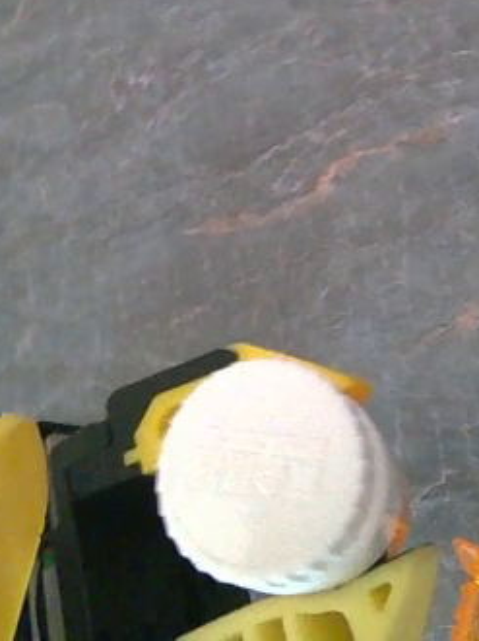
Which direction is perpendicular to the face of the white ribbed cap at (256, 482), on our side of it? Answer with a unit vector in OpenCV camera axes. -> x=-0.26, y=-0.35, z=-0.90
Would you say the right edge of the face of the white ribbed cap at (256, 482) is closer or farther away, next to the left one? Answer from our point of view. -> closer
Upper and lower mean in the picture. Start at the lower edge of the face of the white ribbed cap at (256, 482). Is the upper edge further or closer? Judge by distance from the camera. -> further
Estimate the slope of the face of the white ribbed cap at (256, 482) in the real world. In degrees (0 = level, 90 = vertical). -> 23 degrees
